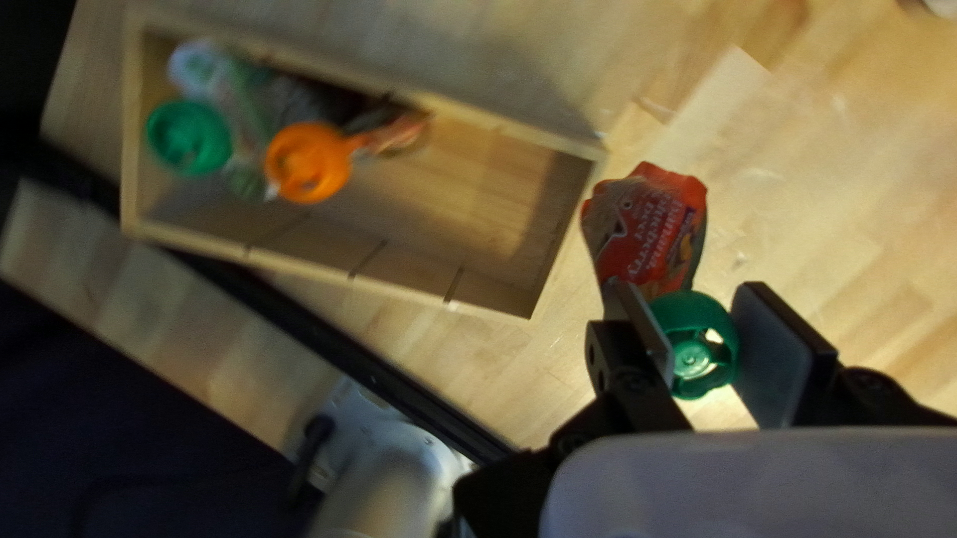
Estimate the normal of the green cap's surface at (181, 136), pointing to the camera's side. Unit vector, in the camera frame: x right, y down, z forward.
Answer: x=-0.04, y=0.32, z=-0.95
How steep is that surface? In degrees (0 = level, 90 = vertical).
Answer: 6 deg
